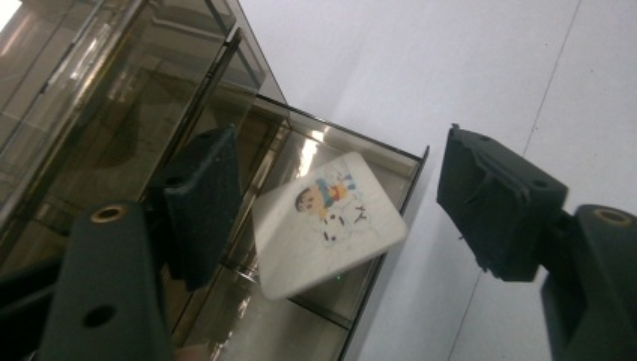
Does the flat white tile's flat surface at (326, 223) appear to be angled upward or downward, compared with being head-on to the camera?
up
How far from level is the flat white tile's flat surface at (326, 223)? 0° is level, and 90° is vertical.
17 deg
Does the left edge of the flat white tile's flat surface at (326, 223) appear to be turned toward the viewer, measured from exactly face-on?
no
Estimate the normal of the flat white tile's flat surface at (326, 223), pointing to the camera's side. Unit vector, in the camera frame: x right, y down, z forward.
(-0.33, -0.46, -0.82)
